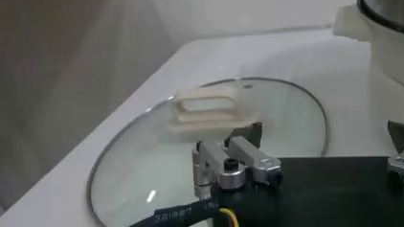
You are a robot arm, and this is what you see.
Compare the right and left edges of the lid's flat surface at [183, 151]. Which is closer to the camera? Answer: right
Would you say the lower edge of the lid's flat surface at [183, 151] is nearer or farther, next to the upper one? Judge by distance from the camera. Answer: nearer
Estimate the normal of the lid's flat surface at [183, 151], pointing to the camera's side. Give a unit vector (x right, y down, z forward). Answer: [-0.28, -0.80, -0.53]
